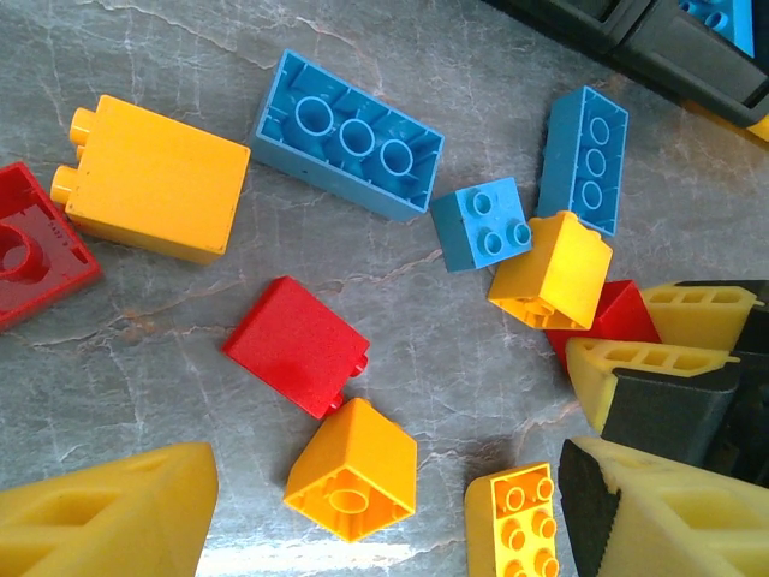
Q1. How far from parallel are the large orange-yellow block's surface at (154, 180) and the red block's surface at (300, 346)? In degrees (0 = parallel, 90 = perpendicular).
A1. 1 degree

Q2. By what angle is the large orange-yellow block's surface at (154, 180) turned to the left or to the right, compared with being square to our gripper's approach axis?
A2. To the right by 31 degrees

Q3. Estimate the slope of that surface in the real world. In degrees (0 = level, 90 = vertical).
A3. 1 degree

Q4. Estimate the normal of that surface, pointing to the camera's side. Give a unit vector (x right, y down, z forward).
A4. (0.46, -0.05, -0.89)

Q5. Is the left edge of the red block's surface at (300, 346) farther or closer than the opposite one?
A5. Closer

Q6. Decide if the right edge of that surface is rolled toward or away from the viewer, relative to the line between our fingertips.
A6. Away from the viewer

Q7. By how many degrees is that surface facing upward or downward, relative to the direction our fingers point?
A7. Upward by 29 degrees

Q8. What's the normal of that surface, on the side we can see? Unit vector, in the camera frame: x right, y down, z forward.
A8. (0.47, -0.06, -0.88)

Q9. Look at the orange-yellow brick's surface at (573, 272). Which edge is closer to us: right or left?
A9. The left edge

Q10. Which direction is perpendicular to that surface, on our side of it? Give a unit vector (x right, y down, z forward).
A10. (0.45, -0.06, -0.89)

